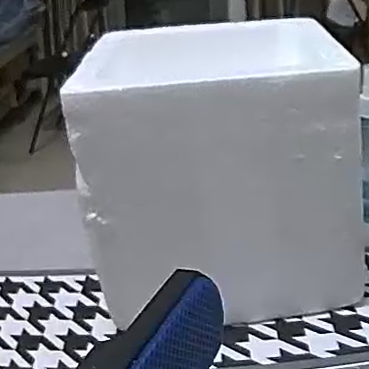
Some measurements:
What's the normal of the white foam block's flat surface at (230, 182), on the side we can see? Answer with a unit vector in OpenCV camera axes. (-0.01, 0.41, -0.91)
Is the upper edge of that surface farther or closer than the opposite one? Closer
